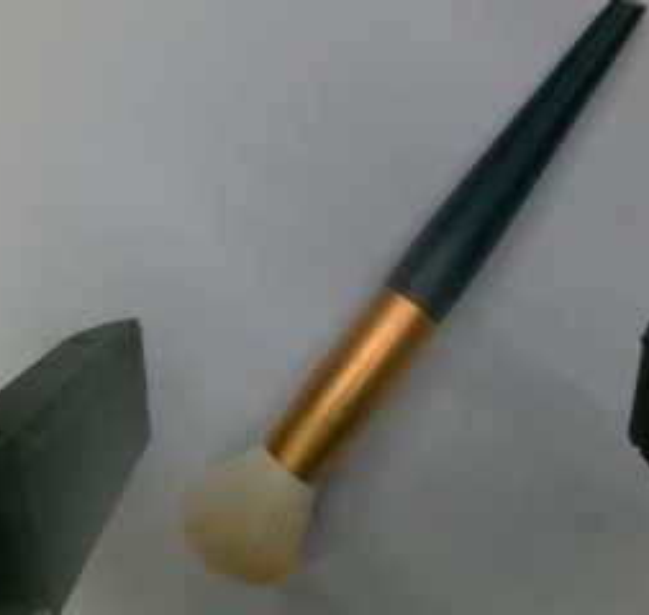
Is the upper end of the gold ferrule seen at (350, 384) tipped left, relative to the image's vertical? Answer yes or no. no
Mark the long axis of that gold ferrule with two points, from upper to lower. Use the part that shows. (414, 304) and (284, 467)
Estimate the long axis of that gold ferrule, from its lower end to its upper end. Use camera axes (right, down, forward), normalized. [0.63, -0.77, 0.10]
